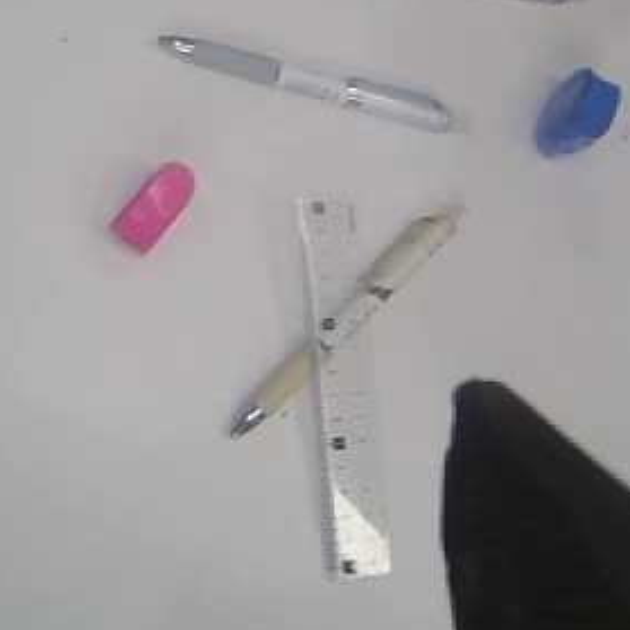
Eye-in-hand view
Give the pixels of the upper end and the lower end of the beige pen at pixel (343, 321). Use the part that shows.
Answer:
(455, 207) and (232, 435)
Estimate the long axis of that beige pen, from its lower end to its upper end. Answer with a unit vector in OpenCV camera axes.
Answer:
x=0.68, y=-0.68, z=0.27
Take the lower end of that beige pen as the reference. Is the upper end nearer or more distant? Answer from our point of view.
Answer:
More distant
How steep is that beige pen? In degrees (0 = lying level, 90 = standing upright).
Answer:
1°
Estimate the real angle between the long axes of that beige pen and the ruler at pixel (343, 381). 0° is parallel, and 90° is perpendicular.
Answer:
51°
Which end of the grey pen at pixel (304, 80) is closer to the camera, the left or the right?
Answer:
Left
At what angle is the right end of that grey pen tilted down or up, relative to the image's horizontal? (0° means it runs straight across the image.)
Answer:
Down by 15°
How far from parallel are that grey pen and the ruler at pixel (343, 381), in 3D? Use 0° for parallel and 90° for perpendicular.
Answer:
73°
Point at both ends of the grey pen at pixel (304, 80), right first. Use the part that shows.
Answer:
(454, 119) and (159, 42)
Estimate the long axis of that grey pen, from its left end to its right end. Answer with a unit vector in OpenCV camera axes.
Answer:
x=0.94, y=0.21, z=0.28
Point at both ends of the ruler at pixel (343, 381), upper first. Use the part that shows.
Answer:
(324, 198) and (363, 579)
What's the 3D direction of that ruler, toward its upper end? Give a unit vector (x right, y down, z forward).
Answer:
x=-0.09, y=-1.00, z=0.01
